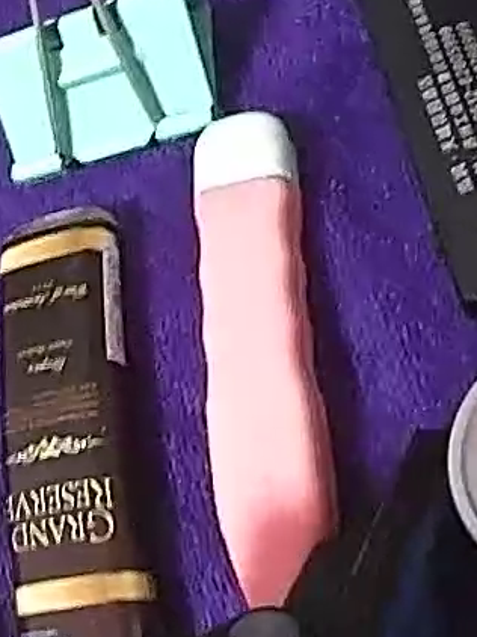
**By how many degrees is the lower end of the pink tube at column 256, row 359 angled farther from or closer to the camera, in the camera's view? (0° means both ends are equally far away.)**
closer by 23°

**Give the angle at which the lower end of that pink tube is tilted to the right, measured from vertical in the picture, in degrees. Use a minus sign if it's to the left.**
6

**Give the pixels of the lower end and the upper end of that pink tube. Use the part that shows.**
column 289, row 603 and column 241, row 114

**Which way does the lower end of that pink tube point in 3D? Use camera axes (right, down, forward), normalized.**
(0.07, 0.91, -0.40)

